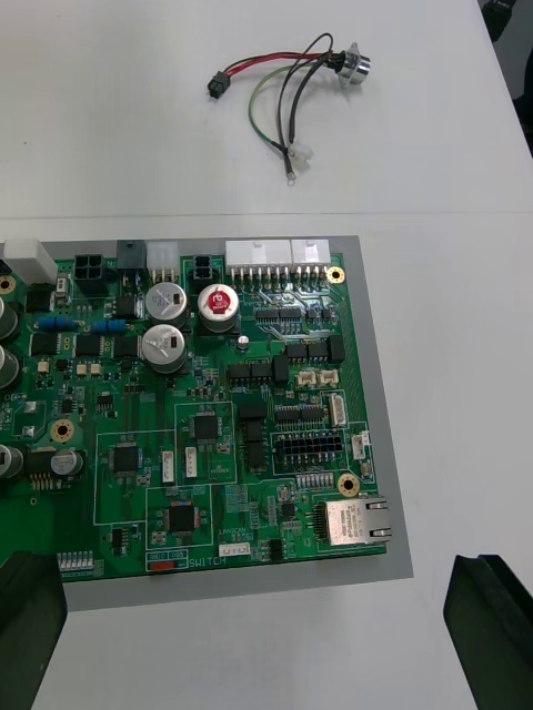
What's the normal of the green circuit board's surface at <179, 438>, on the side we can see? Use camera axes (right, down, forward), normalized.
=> (0.09, -0.30, -0.95)
